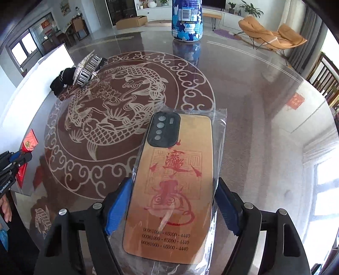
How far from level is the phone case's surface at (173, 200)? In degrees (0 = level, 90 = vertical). 9°
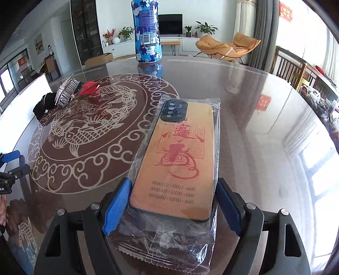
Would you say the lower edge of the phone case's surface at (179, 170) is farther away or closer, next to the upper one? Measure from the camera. Closer
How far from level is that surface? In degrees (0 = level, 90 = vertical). 2°
